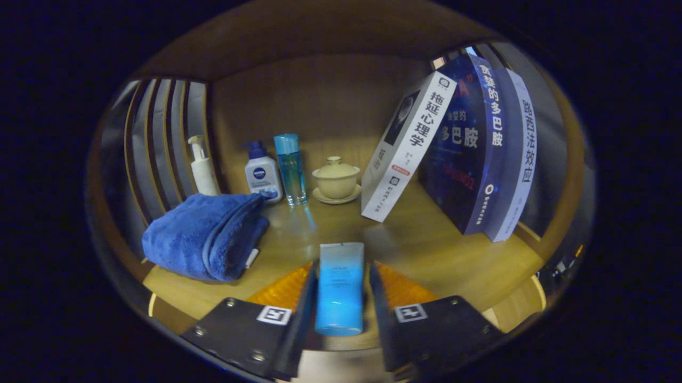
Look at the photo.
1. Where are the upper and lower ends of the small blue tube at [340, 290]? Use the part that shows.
[342, 242] and [339, 336]
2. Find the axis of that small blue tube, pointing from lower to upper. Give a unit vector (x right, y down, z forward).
(0.03, -0.46, 0.89)
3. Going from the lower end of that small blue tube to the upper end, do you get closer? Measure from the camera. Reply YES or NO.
NO
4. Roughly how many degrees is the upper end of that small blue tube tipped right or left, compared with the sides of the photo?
2 degrees right
